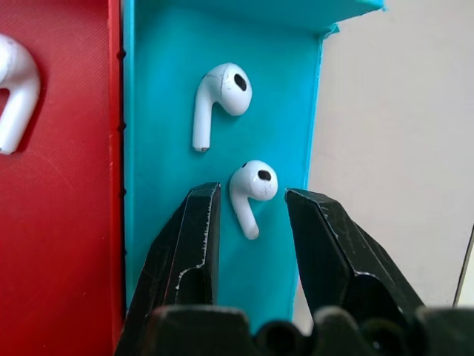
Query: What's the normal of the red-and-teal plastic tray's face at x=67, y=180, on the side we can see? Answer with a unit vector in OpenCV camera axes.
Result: x=0.29, y=0.20, z=-0.94
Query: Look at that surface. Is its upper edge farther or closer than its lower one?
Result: closer
